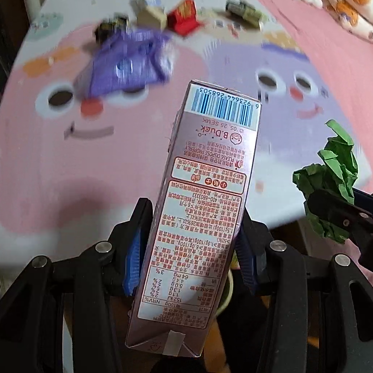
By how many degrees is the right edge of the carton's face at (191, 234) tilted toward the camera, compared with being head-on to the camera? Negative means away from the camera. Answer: -8
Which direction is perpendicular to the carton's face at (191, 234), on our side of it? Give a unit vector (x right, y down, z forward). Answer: x=0.12, y=-0.10, z=-0.99
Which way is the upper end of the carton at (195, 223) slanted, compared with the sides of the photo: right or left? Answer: Right
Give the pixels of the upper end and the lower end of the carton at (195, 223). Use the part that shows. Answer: (220, 84) and (163, 357)
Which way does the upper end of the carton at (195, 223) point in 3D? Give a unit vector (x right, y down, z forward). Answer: x=0.20, y=-0.97, z=0.12
